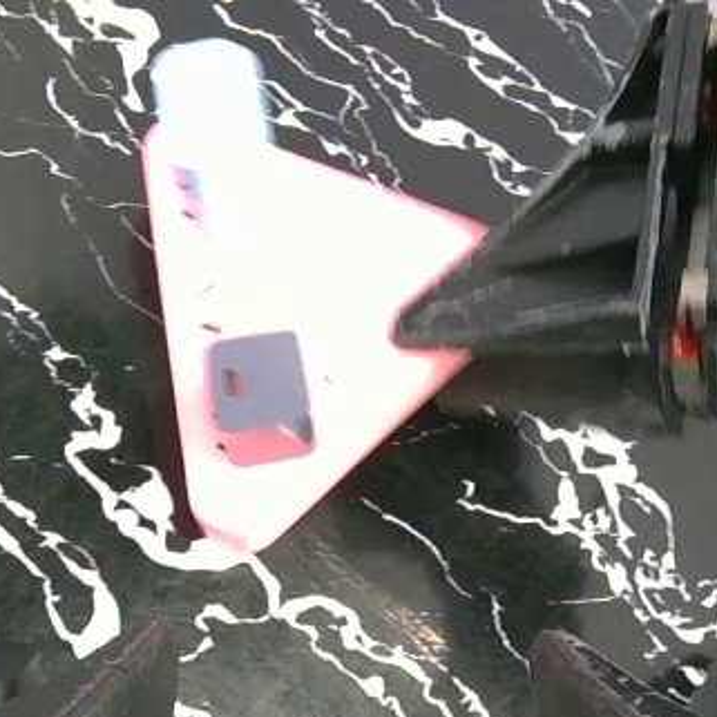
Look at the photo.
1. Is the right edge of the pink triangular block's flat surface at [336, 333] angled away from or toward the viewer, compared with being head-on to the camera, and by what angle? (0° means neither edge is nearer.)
7° away from the viewer
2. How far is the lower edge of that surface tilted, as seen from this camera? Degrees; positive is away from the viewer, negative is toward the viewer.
-25
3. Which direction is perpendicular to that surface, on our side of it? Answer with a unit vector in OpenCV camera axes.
[0.13, -0.40, -0.91]
